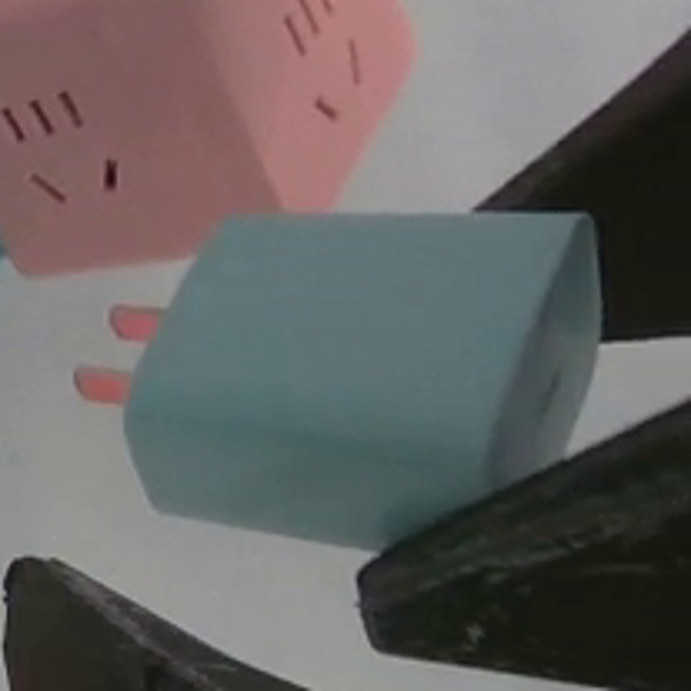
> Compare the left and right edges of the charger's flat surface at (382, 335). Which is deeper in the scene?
left
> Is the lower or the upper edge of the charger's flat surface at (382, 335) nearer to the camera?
lower
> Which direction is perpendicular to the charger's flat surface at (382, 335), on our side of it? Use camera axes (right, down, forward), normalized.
[-0.12, -0.71, -0.70]
